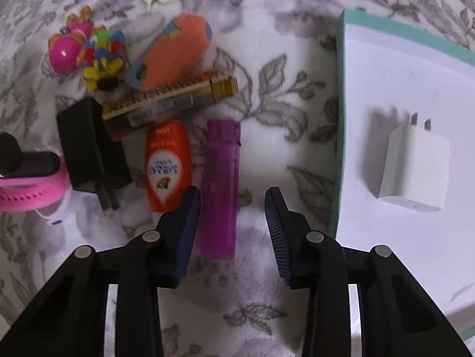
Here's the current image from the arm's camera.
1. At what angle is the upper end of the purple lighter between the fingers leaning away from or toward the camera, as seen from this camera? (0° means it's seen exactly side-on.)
4° away
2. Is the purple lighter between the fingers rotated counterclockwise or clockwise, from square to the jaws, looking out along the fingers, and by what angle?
3° clockwise
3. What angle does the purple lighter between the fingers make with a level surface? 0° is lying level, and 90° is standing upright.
0°
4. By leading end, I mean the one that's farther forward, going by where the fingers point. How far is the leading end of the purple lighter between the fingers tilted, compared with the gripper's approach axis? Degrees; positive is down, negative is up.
-57
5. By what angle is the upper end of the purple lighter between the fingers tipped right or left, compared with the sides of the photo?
3° right
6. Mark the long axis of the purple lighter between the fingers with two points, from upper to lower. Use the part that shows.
(224, 119) and (216, 259)
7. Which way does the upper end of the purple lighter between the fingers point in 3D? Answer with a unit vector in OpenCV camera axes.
(0.04, -0.99, 0.12)
